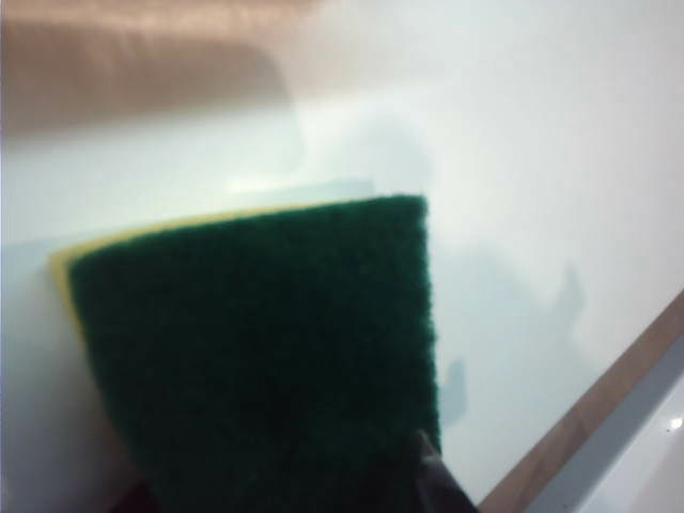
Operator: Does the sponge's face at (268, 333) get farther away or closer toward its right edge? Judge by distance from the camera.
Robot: farther away
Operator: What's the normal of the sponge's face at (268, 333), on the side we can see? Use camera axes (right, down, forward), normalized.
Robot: (0.59, -0.01, -0.81)
